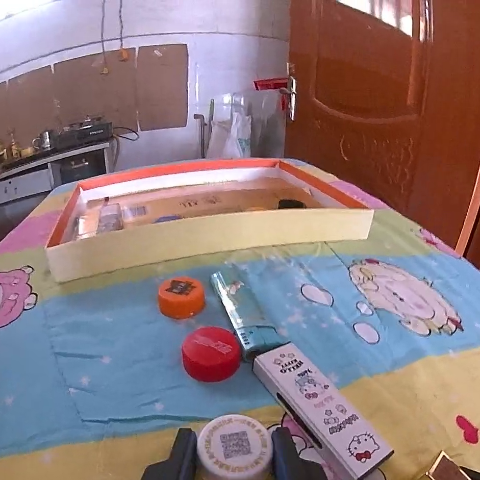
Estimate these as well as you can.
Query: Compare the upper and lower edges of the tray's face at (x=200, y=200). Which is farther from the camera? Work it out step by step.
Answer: Normal (right, down, forward): x=0.00, y=-0.91, z=-0.41
Result: upper
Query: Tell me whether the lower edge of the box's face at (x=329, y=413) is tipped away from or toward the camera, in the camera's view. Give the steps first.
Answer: Normal (right, down, forward): x=0.05, y=-0.91, z=-0.41
Result: toward
